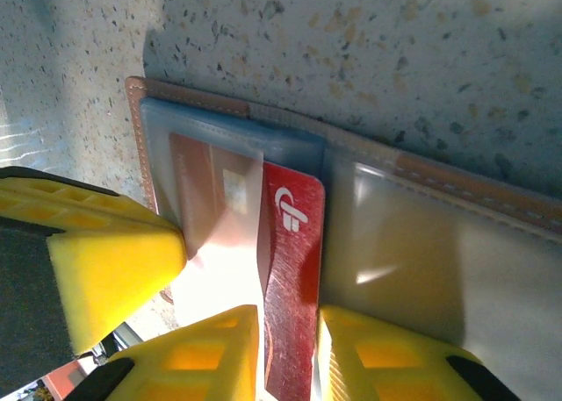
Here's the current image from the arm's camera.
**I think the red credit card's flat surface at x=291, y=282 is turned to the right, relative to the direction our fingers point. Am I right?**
nope

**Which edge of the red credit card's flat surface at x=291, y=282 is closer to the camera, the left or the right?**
right

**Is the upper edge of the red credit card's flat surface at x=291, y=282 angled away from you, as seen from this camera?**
nope

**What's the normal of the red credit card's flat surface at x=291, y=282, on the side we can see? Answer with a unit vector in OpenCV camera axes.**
x=-0.62, y=0.35, z=-0.70

